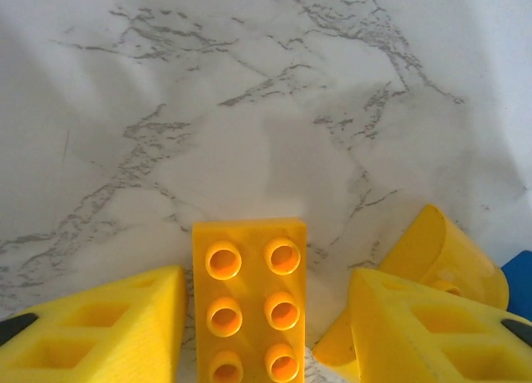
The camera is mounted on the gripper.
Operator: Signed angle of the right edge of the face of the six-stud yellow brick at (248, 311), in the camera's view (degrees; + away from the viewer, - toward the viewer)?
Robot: 6
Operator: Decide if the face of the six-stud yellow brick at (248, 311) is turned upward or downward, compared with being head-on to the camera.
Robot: down
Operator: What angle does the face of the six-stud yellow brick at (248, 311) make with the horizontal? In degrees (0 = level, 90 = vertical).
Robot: 4 degrees
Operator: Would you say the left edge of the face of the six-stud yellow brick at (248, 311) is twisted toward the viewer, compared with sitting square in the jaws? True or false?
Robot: true
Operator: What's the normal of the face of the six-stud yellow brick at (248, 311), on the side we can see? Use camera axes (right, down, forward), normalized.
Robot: x=0.14, y=0.13, z=-0.98
